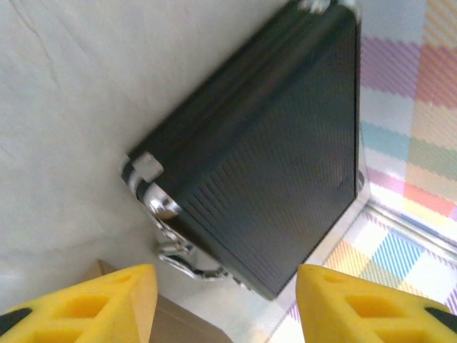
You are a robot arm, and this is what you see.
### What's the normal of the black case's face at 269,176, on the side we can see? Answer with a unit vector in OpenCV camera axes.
[0.65, 0.45, -0.61]

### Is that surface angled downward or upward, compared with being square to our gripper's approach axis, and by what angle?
Downward by 11 degrees

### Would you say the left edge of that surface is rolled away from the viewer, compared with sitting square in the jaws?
Nope

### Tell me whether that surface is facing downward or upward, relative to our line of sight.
Downward

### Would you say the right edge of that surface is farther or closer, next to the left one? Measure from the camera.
Farther

